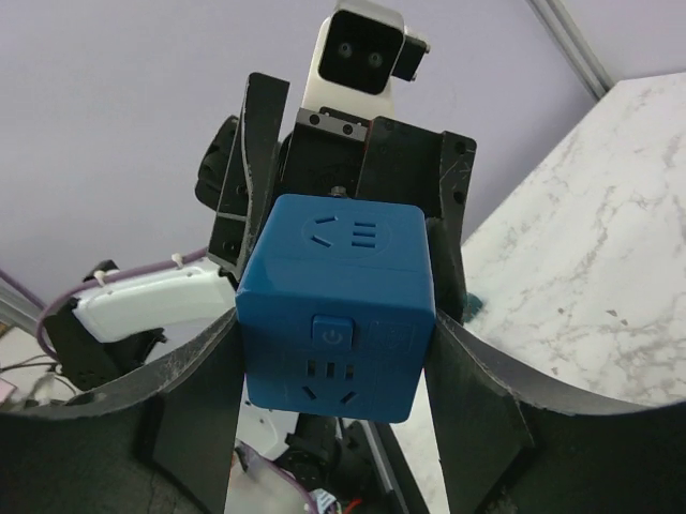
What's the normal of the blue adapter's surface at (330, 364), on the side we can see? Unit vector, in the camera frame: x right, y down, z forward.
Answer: (-0.10, 0.51, -0.85)
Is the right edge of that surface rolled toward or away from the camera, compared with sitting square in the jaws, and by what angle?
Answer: Toward by 6°.
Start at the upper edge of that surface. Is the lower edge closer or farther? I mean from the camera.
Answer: Farther.
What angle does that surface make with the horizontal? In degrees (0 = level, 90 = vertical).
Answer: 88°.
